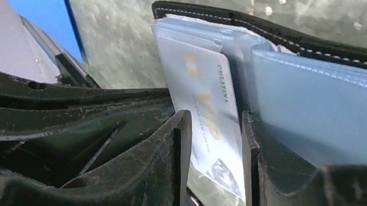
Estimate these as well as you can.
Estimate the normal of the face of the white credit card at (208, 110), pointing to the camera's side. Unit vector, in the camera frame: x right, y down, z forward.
[-0.79, 0.45, -0.42]

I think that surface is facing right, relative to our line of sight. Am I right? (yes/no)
no

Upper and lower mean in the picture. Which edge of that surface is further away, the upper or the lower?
the lower edge

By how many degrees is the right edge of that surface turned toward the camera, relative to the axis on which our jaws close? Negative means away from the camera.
46

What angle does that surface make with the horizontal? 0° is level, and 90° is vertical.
2°

